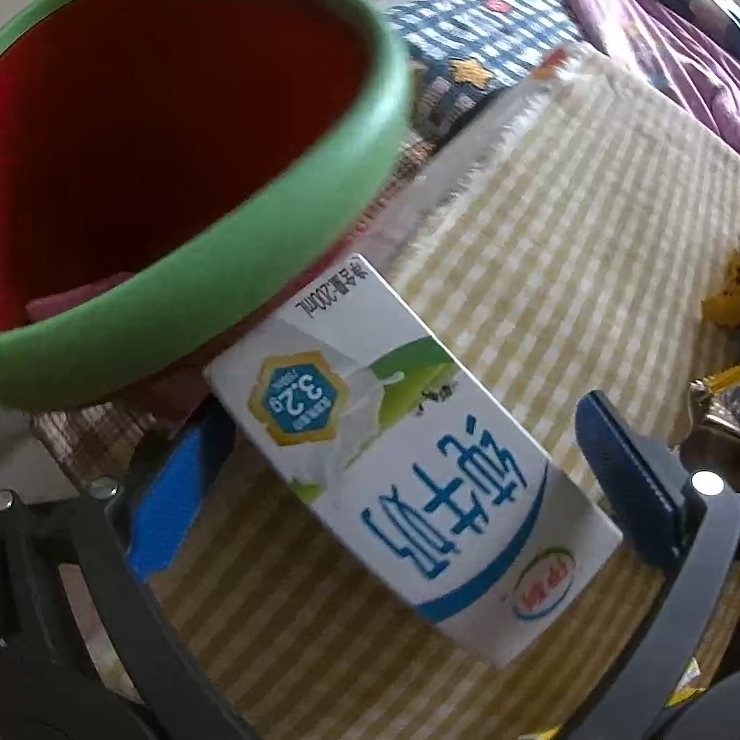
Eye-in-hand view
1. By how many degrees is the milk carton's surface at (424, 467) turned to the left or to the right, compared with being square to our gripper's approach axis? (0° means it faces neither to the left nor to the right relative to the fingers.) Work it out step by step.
Normal (right, down, forward): x=0.01, y=-0.19, z=-0.98
Fingers: x=0.07, y=-0.47, z=0.88
Result: 6 degrees right
